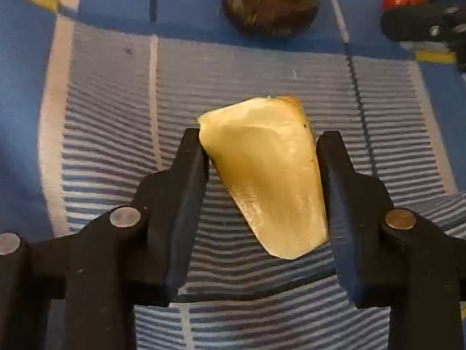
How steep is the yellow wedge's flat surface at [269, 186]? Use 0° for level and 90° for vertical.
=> 49 deg.
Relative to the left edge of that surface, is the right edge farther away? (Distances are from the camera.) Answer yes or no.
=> No.
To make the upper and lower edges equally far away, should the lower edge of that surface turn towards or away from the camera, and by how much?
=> Turn it towards the camera by 26 deg.
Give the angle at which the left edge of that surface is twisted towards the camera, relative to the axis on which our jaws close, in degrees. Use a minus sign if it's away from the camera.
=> -14
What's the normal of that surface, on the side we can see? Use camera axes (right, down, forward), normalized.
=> [-0.29, 0.40, -0.87]
